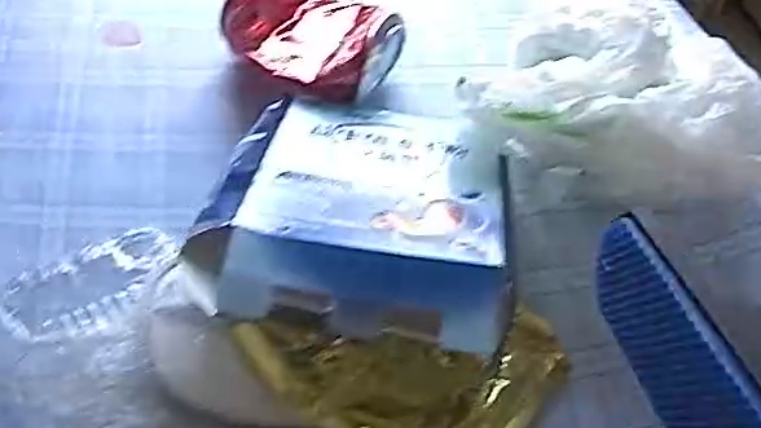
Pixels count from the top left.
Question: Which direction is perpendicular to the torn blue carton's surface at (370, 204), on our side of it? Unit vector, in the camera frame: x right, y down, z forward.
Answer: (0.13, -0.83, -0.54)

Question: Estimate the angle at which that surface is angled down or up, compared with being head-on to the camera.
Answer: 58° up

